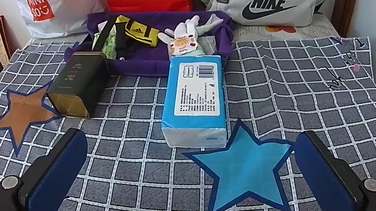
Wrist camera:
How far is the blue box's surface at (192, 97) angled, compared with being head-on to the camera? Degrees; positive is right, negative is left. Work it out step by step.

Normal (right, down, forward): x=-0.06, y=-0.64, z=-0.77
Result: -4

